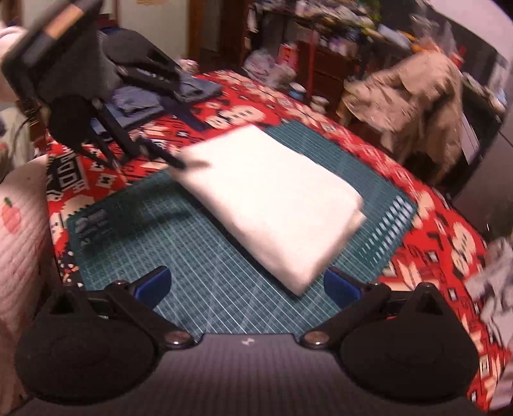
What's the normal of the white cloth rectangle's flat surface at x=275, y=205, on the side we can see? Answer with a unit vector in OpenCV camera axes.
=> x=0.08, y=-0.61, z=-0.79
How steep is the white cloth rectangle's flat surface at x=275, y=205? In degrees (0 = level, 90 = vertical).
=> 5°
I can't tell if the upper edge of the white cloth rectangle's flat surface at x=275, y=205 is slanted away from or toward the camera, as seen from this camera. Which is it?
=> away from the camera
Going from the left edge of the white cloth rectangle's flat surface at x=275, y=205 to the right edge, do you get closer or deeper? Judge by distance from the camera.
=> deeper
